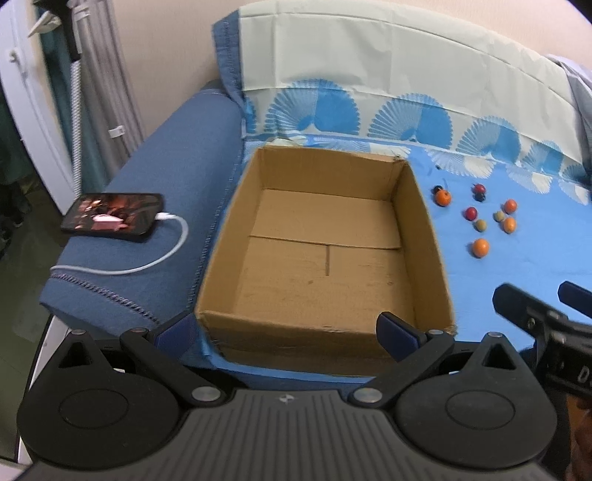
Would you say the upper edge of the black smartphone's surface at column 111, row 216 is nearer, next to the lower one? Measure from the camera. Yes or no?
no

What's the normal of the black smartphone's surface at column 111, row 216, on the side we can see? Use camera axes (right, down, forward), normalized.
[0.09, -0.65, -0.75]

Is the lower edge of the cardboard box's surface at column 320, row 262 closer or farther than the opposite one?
closer

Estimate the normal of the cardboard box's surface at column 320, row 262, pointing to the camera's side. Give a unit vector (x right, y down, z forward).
[0.01, -0.66, -0.75]

